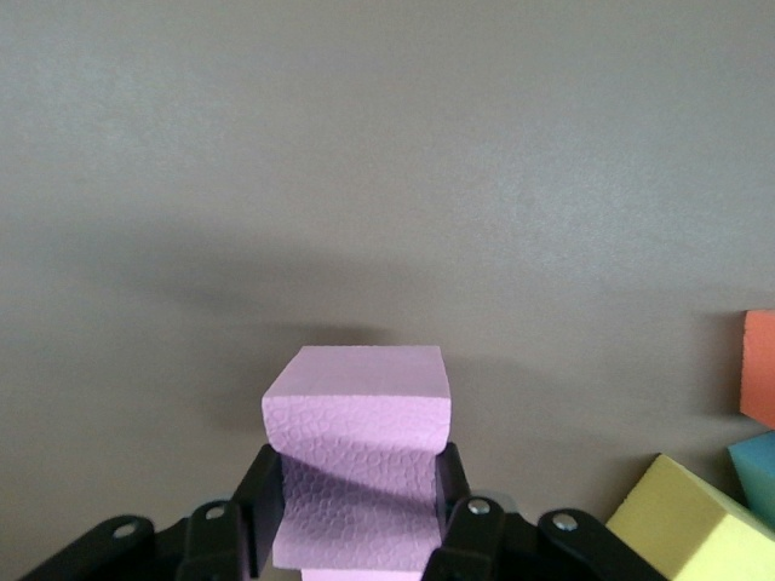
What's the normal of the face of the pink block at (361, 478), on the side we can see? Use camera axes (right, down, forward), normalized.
(-0.06, 0.14, -0.99)
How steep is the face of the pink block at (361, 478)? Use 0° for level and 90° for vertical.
1°
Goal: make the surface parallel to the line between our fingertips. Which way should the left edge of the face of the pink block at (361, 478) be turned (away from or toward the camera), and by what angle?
turn it 4° toward the camera
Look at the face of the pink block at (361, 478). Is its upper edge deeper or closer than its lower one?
closer
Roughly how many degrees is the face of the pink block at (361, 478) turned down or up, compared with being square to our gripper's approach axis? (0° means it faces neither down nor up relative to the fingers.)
2° down
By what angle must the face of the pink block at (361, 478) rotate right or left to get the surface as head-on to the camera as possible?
turn it 7° right
